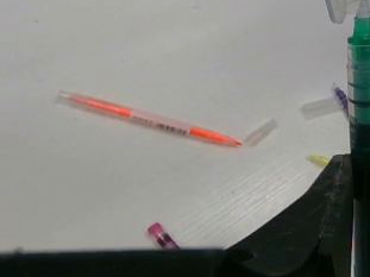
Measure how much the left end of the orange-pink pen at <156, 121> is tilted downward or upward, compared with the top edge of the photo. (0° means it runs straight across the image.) Up by 16 deg
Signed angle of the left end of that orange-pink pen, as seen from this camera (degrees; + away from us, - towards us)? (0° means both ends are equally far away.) 4
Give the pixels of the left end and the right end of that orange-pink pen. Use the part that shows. <58, 94> and <241, 145>
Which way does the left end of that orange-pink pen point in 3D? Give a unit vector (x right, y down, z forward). x=-0.96, y=-0.29, z=0.01
